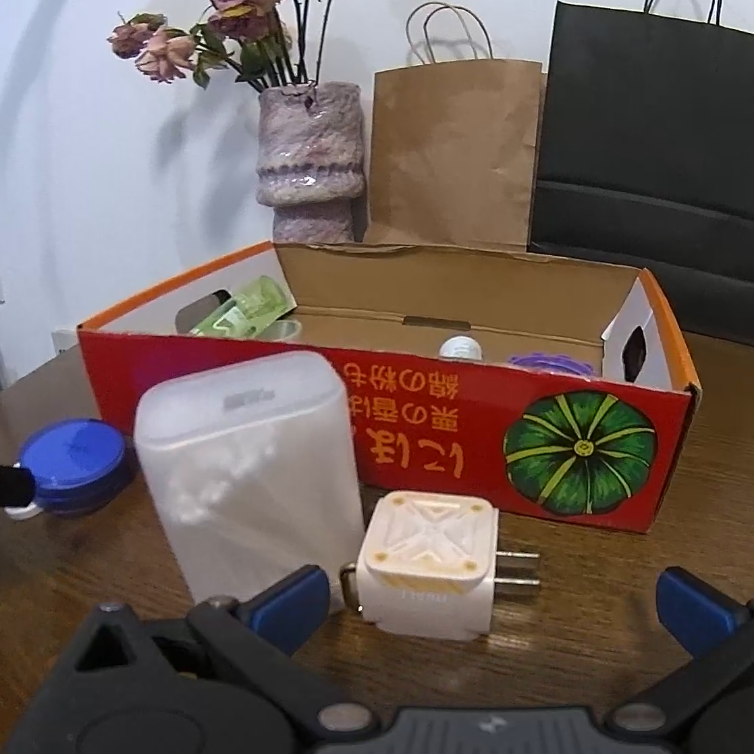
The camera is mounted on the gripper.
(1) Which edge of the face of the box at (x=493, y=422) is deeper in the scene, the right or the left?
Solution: Left
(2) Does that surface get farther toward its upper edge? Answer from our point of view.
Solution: No
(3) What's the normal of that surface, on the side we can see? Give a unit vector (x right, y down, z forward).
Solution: [-0.38, 0.44, -0.81]
